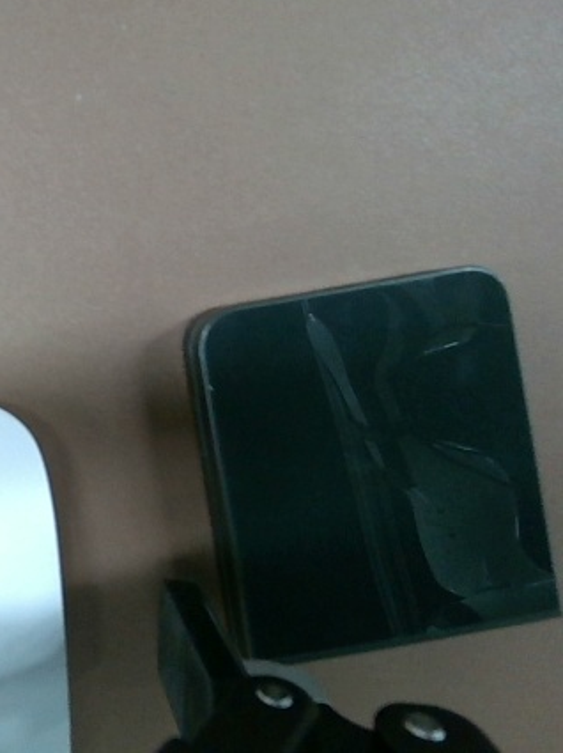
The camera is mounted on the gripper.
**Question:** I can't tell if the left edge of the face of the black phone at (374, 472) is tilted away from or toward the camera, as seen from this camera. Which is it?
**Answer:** Toward

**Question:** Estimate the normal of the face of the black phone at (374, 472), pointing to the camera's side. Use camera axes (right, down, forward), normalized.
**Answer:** x=0.38, y=0.04, z=-0.92

